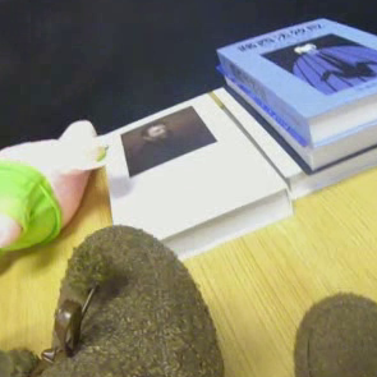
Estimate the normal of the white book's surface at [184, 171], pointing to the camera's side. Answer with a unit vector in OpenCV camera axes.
[-0.33, -0.74, -0.58]
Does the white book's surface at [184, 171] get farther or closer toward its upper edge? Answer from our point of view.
farther
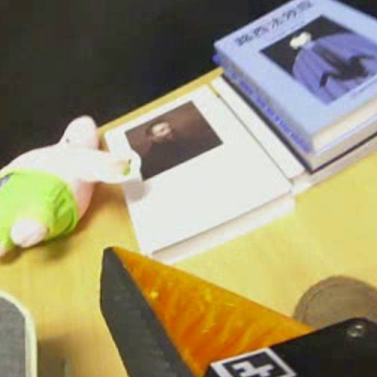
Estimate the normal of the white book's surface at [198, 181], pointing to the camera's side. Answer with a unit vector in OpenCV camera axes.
[-0.30, -0.66, -0.68]
